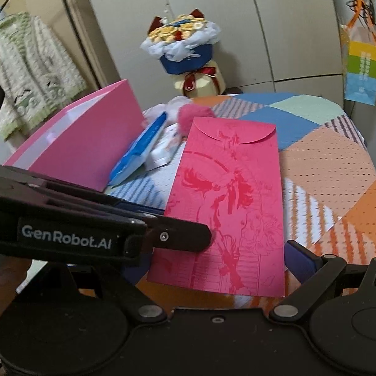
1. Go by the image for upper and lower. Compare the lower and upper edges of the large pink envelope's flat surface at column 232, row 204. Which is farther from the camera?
Upper.
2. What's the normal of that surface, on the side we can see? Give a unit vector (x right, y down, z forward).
x=-0.11, y=-0.62, z=-0.78
